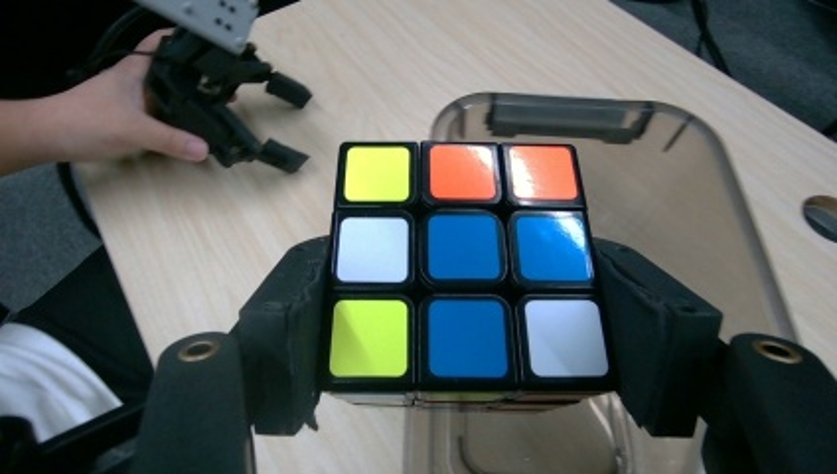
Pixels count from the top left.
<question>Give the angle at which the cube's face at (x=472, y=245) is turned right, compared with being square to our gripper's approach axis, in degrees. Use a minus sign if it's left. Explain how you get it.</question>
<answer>Normal (right, down, forward): [0.02, -0.42, -0.91]
Fingers: [-0.01, -0.31, 0.95]
Result: 0</answer>
